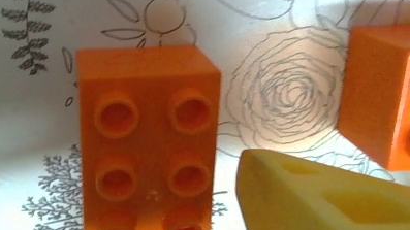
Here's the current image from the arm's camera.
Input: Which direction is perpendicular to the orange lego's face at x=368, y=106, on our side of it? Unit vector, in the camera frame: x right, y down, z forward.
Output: [-0.94, 0.10, -0.32]
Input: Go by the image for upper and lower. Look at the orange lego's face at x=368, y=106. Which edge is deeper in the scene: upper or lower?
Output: lower
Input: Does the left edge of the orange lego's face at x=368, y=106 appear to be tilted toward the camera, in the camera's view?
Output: no
